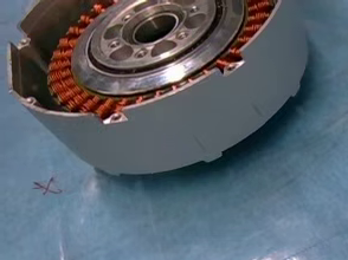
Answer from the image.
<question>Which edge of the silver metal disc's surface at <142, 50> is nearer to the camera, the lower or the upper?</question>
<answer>Lower.</answer>
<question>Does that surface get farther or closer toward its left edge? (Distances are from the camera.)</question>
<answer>Farther.</answer>
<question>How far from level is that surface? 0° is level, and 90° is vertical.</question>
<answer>2°.</answer>
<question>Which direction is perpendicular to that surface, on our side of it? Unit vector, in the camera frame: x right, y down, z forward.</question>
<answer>x=-0.45, y=-0.66, z=-0.61</answer>
